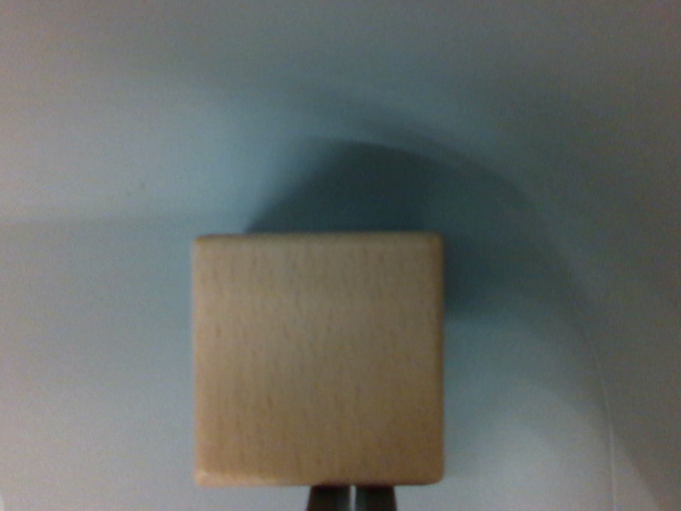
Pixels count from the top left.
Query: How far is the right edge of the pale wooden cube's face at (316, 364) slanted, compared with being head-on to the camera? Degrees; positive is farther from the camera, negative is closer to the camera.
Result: -5
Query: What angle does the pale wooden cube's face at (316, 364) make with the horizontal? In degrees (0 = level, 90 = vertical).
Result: 4°
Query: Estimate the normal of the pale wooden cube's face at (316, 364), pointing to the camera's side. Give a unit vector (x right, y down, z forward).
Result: [-0.05, 0.03, -1.00]
